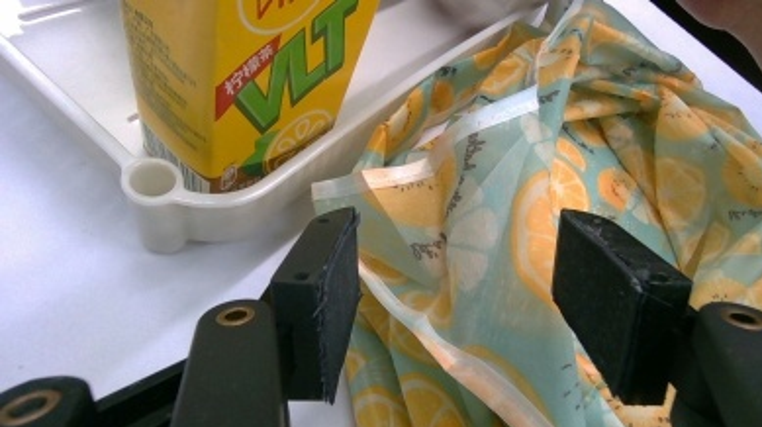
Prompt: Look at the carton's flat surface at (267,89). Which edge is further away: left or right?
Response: Right.

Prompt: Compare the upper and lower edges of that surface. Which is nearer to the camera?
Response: Upper.

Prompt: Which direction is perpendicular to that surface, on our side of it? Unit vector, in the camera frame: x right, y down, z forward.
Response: x=0.70, y=0.69, z=-0.17

